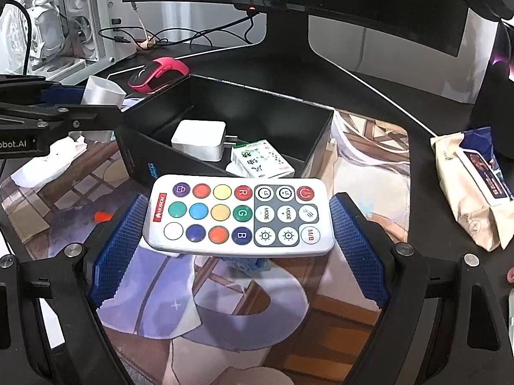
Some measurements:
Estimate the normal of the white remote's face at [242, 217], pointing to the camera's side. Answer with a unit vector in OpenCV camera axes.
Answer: [0.06, -0.53, -0.85]
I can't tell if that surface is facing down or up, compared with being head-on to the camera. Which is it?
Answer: Up.
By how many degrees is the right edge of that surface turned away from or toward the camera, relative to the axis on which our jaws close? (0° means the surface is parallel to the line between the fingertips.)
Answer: 0°.
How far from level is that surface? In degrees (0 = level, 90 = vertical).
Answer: 9°.
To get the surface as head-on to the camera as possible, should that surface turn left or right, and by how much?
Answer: Turn it left by 1°.
